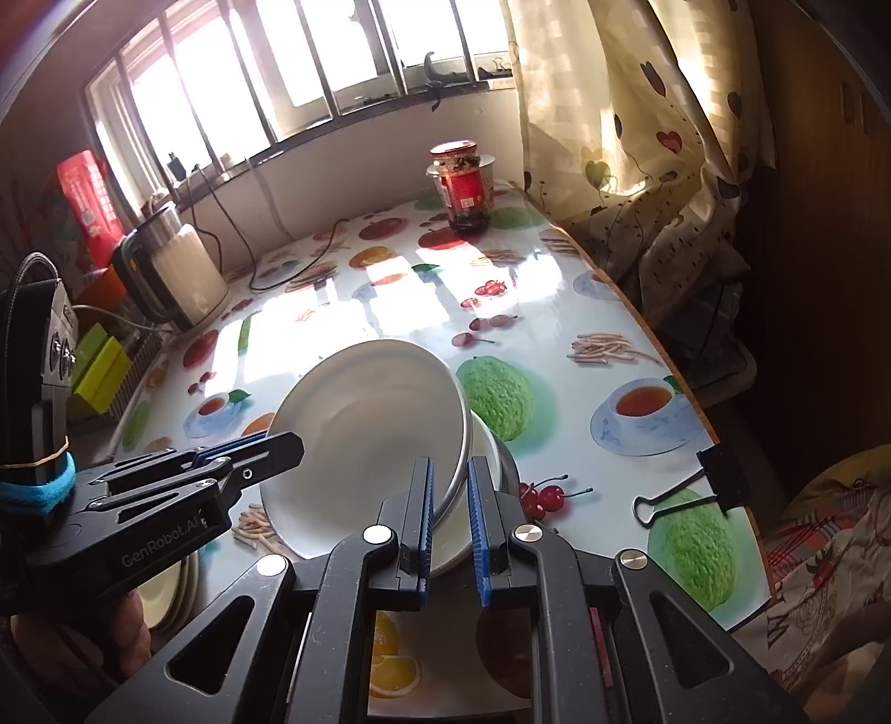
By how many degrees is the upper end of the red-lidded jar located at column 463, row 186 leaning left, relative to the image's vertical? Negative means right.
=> 15
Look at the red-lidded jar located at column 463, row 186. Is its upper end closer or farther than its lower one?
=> closer
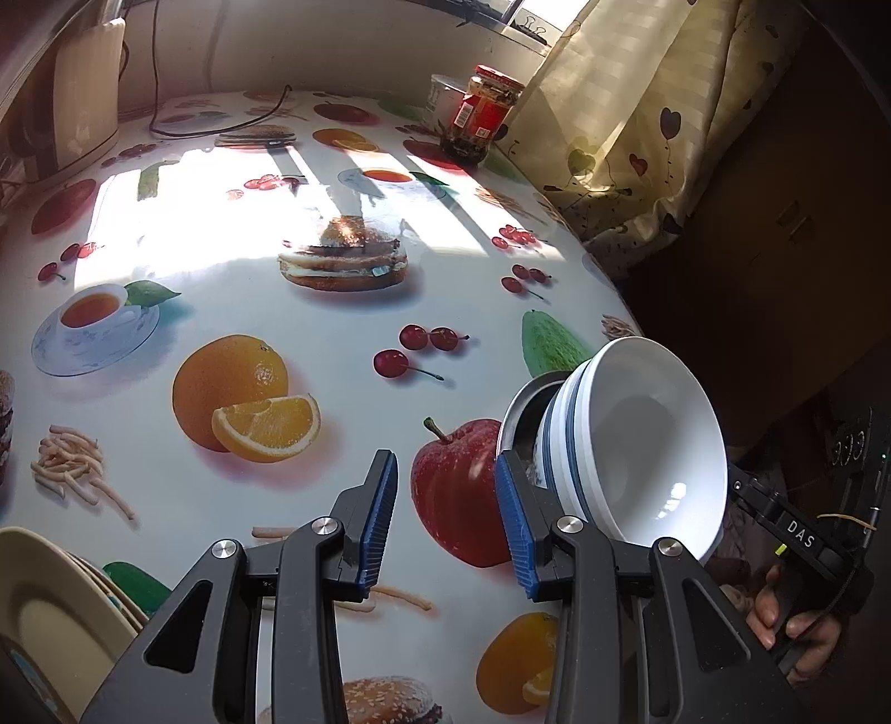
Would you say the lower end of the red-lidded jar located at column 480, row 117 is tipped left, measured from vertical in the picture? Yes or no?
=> yes
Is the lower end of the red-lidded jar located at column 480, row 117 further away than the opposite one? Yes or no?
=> yes
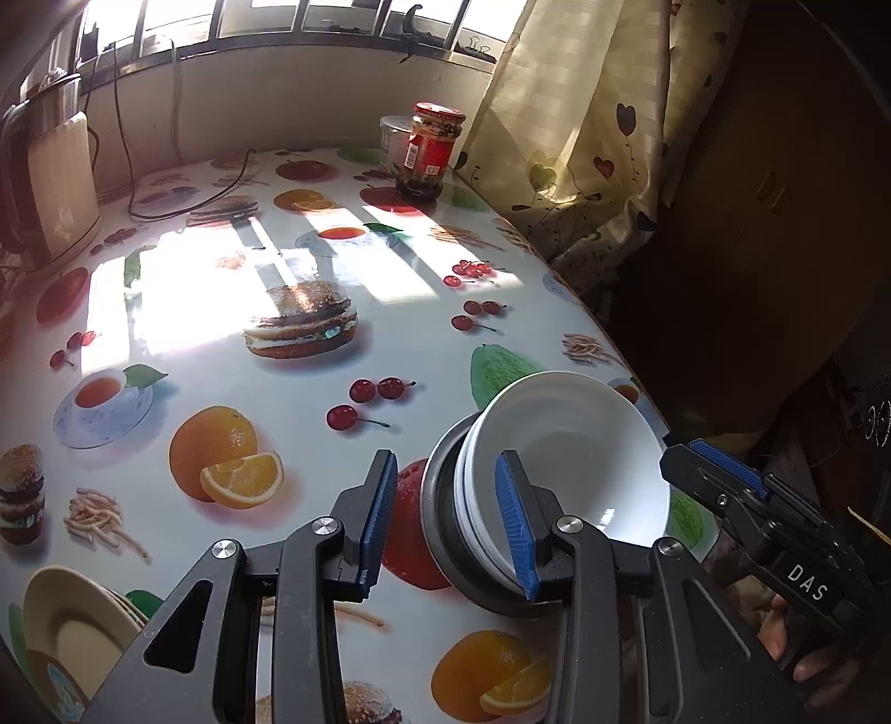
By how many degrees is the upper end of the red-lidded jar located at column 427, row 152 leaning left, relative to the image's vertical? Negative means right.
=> -17
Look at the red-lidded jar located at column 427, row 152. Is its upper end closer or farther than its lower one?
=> closer
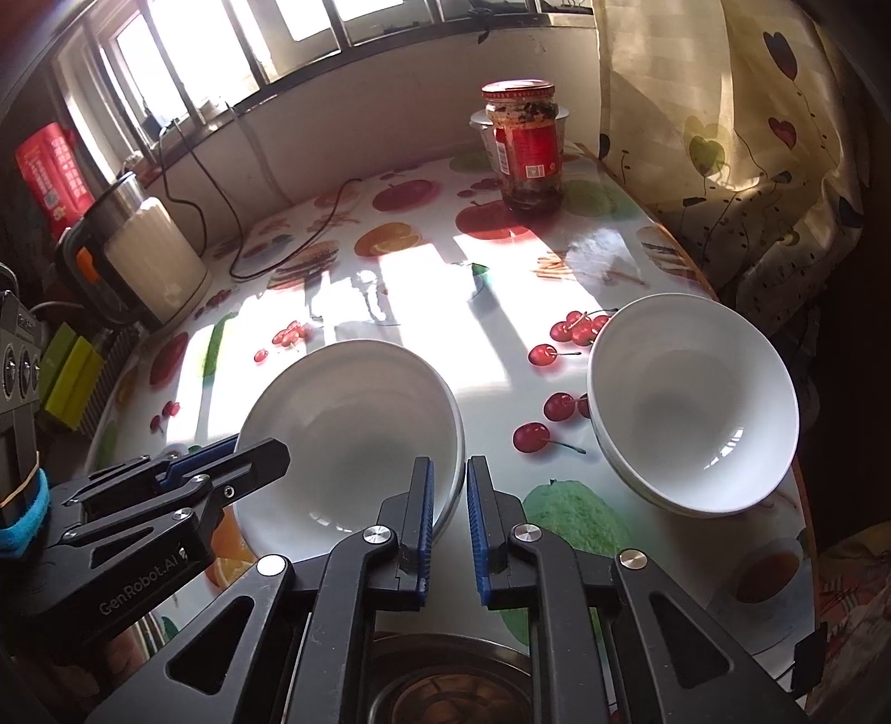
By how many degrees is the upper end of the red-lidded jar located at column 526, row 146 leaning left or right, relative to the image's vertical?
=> left by 5°
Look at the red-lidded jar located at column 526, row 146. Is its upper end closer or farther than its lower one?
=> closer
